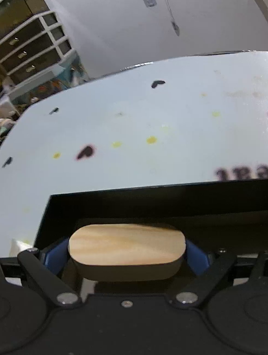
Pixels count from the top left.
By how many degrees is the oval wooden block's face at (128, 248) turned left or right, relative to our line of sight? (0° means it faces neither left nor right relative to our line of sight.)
1° left.

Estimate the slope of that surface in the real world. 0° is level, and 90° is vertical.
27°.

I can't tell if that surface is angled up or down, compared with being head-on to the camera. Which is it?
Up.

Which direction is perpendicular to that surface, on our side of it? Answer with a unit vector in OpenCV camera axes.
[0.00, -0.85, -0.53]

